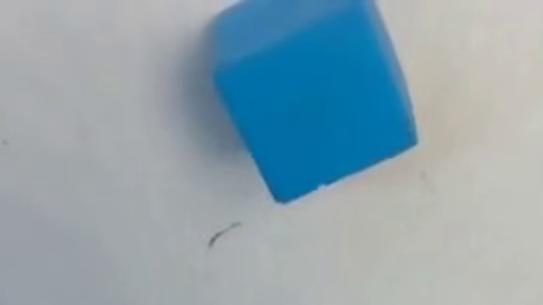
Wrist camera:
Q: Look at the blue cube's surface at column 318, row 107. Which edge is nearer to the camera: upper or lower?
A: the upper edge
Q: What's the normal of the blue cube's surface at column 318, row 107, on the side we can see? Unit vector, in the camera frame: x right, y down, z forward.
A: [-0.02, 0.44, -0.90]
